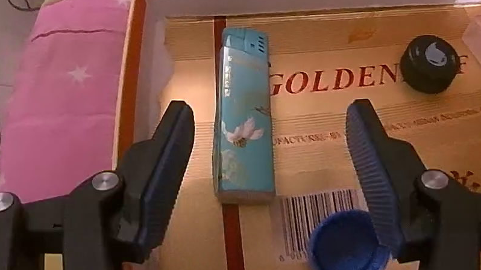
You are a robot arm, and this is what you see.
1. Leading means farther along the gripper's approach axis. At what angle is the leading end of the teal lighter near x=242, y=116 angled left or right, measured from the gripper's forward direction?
3° left.
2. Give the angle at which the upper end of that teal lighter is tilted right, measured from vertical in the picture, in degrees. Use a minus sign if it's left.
0
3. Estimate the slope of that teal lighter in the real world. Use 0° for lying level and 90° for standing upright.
2°.
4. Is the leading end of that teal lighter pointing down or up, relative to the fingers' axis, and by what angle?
32° up.
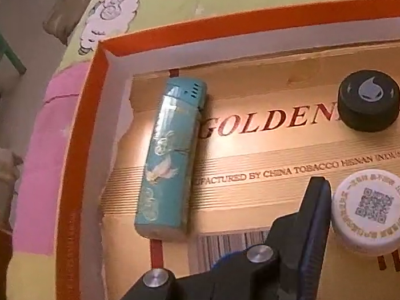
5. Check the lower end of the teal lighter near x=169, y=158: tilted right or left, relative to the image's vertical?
Left.
